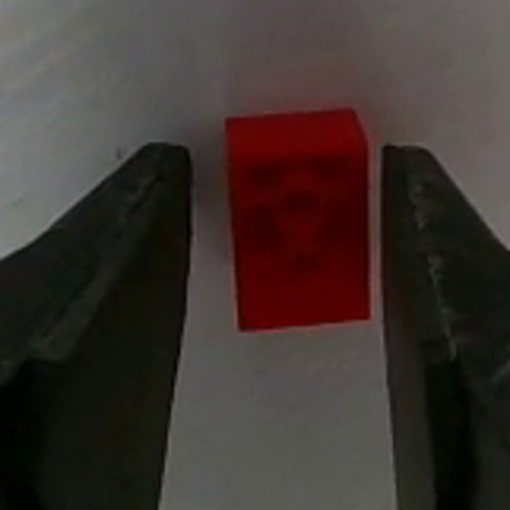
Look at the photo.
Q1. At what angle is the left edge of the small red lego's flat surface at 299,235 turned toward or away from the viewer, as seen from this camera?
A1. 7° toward

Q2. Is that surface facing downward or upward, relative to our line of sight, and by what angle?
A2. 29° down

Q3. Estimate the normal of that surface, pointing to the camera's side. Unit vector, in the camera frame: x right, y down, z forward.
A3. (0.07, 0.50, -0.86)

